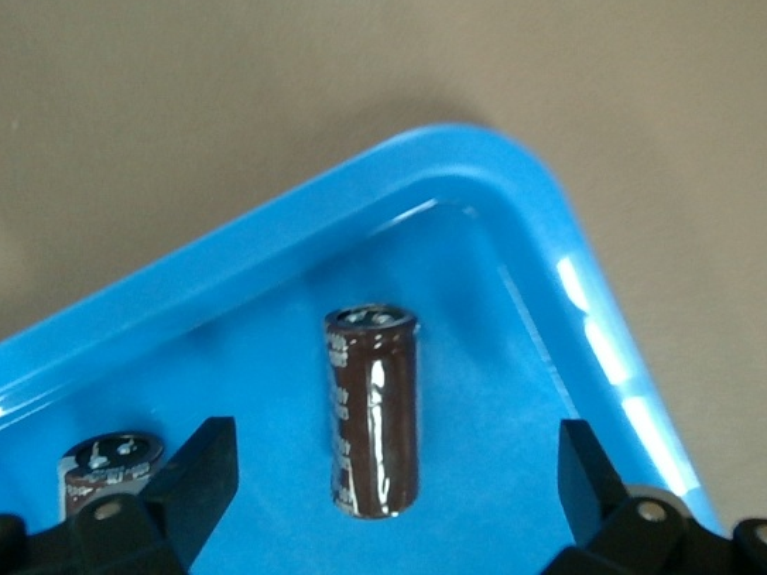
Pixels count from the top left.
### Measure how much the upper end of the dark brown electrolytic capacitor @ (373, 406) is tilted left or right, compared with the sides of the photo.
Left by 2°

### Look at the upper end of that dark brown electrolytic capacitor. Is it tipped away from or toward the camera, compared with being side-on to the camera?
Toward

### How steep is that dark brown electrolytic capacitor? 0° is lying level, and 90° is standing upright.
3°

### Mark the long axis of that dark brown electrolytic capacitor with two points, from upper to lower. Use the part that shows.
(370, 304) and (377, 518)

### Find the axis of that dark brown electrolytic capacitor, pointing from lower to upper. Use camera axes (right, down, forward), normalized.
[-0.03, -0.97, -0.26]

